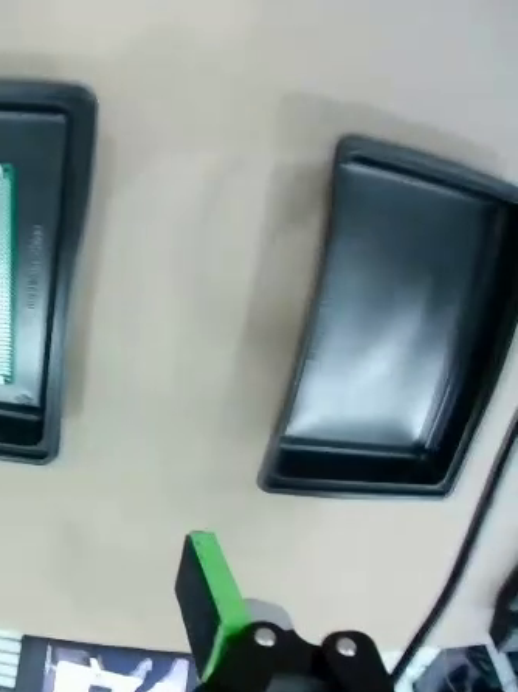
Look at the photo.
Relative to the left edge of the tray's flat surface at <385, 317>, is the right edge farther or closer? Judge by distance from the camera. farther
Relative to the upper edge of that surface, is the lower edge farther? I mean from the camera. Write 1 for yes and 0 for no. 1
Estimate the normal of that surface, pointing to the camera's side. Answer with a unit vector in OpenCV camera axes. [0.23, 0.42, -0.88]
